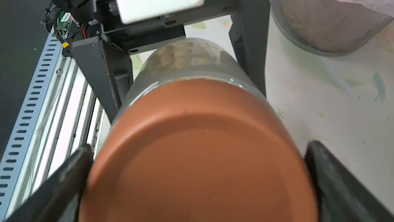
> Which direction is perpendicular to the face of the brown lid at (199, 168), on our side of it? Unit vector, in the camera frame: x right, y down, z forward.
x=0.00, y=0.42, z=-0.91
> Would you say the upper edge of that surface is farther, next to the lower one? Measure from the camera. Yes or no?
no
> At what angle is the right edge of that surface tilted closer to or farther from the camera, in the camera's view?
farther by 1 degree
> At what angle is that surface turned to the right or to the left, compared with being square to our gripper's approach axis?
right by 1 degree
